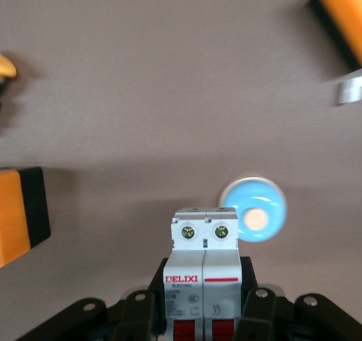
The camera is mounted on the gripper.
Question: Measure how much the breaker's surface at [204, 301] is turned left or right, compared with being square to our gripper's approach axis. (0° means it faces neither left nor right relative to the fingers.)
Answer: Right by 1°.

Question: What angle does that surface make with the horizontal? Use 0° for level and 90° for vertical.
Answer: 8°.

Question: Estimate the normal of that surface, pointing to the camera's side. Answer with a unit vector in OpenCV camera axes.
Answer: x=-0.13, y=0.02, z=-0.99

